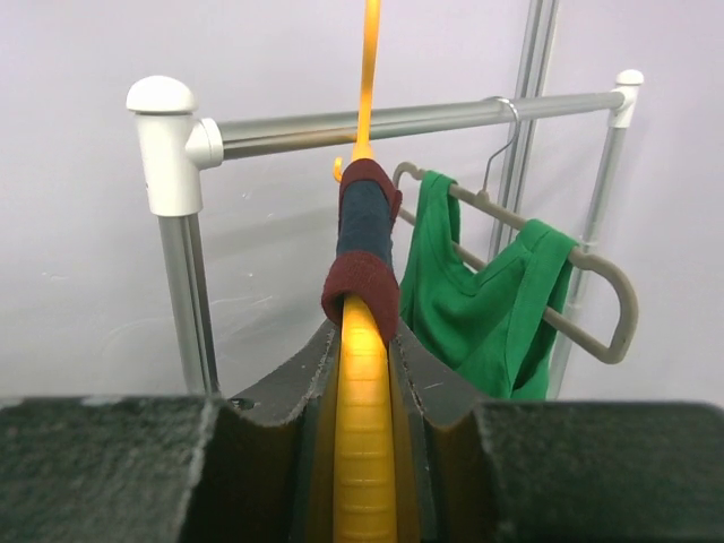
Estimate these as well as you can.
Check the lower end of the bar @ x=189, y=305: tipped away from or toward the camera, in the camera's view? Away from the camera.
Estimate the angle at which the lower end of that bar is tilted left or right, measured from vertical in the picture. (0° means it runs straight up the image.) 8 degrees right.
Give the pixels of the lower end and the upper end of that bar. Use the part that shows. x=202, y=396 and x=177, y=215
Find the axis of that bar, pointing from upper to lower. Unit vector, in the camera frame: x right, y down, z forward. [-0.06, 0.90, 0.44]
